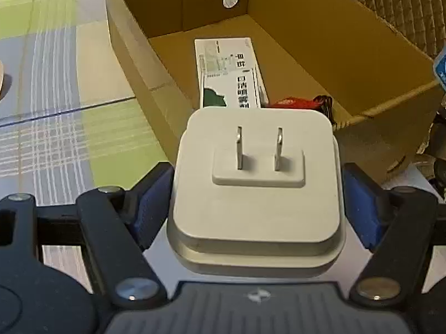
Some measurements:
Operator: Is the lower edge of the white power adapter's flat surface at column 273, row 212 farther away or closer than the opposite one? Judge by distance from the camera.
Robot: Closer
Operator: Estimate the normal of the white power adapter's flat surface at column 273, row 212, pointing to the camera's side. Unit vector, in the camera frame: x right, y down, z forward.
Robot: (-0.05, -0.52, -0.85)
